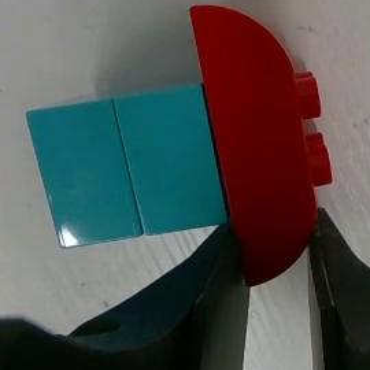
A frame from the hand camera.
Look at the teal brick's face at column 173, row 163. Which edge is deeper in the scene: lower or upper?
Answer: Lower
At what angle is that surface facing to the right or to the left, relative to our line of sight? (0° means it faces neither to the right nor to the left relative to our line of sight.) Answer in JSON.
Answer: {"direction": "left", "degrees": 10}
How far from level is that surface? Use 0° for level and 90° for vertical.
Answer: 8°
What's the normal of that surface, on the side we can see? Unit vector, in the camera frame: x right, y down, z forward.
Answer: (-0.14, 0.25, -0.96)
